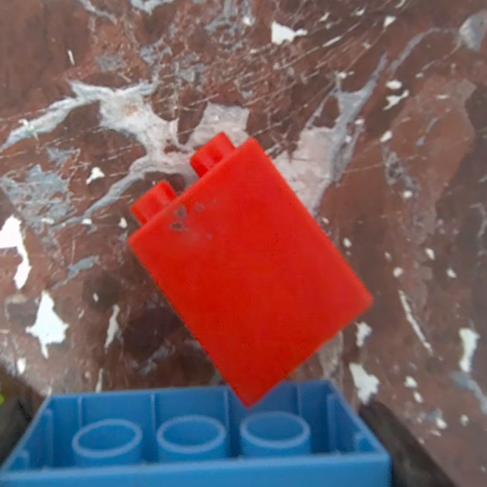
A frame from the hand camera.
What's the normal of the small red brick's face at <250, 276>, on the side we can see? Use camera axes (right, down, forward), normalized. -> [0.12, 0.11, -0.99]
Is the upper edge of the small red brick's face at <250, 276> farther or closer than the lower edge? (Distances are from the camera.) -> closer
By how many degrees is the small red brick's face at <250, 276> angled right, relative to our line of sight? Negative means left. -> 8
